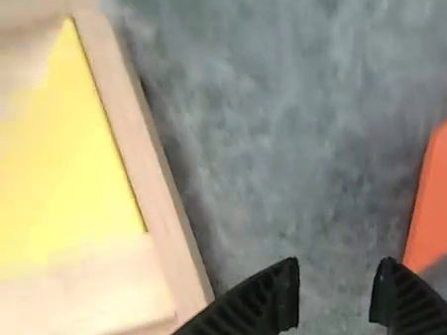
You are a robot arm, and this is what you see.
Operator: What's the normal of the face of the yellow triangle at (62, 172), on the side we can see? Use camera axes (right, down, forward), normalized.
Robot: (-0.19, 0.10, -0.98)
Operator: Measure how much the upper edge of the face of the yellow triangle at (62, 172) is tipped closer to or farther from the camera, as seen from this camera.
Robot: 8° closer to the camera
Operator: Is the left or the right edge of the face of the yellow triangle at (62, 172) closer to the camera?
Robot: the right edge
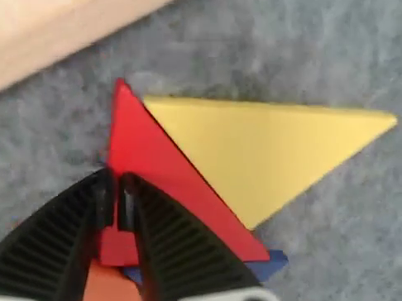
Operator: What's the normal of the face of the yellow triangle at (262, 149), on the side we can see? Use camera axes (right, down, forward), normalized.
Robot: (0.31, 0.49, -0.82)
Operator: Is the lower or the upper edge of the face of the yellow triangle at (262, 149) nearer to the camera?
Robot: the upper edge
